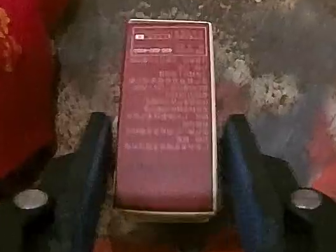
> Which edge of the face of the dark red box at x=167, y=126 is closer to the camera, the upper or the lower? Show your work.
Normal (right, down, forward): x=-0.04, y=-0.29, z=-0.96
Result: the lower edge
